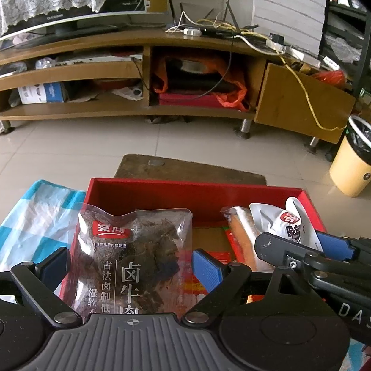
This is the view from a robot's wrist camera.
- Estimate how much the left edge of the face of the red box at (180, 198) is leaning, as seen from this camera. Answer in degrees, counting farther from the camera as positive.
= -7
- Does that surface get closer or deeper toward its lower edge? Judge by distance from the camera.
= deeper
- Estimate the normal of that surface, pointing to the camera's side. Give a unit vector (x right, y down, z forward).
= (0.11, 0.61, -0.78)
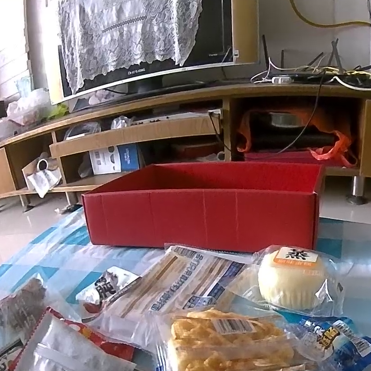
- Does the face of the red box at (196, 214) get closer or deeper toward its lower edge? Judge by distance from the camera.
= deeper
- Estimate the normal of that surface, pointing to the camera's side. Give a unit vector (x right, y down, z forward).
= (-0.40, 0.23, -0.89)
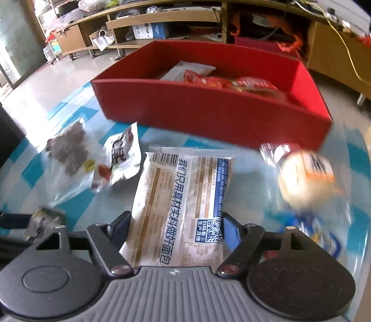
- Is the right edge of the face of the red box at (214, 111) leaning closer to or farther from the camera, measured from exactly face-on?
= closer
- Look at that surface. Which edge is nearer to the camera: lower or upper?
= upper
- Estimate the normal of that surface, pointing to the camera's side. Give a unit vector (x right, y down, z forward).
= (-0.34, 0.74, -0.58)
